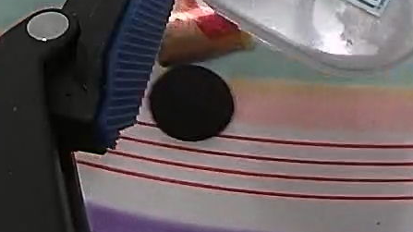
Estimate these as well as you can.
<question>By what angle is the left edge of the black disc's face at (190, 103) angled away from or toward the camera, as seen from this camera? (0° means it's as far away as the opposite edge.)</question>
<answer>8 degrees away.</answer>
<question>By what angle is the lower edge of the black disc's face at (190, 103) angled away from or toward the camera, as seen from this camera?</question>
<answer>1 degree away.</answer>
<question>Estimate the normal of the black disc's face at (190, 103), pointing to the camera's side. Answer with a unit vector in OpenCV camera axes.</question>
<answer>[-0.12, 0.03, -0.99]</answer>
